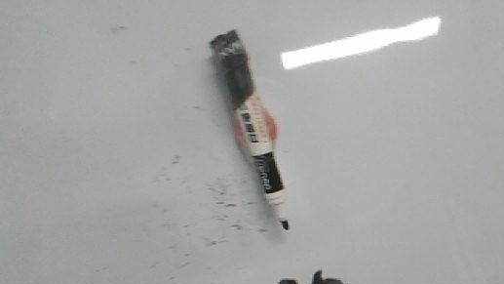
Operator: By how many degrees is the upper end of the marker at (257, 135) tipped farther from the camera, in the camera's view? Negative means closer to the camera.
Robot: -7
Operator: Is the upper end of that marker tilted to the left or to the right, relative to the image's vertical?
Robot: left
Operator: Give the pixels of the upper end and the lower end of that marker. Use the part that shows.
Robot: (225, 32) and (286, 230)
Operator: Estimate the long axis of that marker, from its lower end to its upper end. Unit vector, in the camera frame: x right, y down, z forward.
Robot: [-0.29, -0.95, -0.12]
